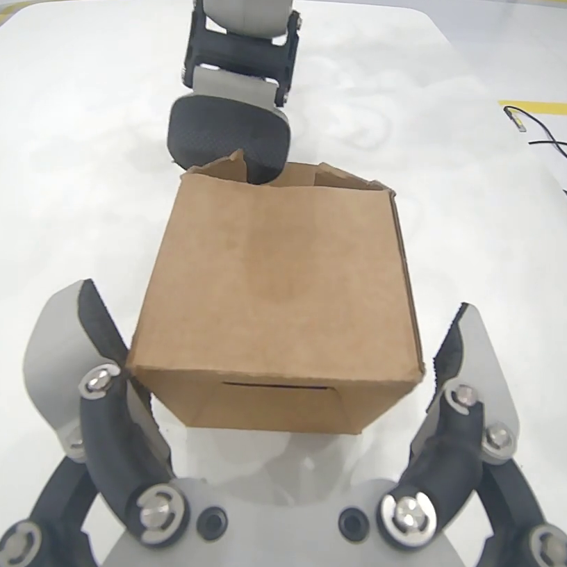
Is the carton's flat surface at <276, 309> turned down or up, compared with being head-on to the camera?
up

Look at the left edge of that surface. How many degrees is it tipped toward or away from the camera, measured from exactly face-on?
1° toward the camera

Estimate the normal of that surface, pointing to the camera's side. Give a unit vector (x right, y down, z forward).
x=0.04, y=-0.53, z=-0.85

